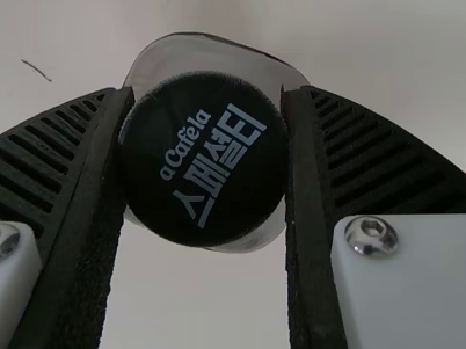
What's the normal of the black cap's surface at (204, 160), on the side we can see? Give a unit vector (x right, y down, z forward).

[-0.05, 0.29, -0.96]

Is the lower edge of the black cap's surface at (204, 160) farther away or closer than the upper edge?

farther away

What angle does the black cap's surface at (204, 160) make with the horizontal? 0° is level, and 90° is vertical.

12 deg

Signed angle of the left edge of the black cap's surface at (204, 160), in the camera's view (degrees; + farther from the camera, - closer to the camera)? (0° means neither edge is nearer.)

6

